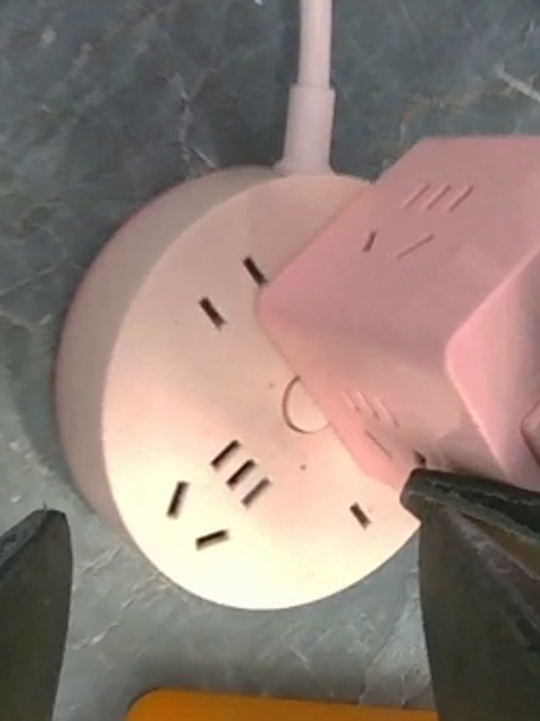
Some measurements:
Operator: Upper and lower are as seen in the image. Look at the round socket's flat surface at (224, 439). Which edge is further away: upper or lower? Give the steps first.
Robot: Normal (right, down, forward): x=0.50, y=0.19, z=-0.84
Result: Lower.
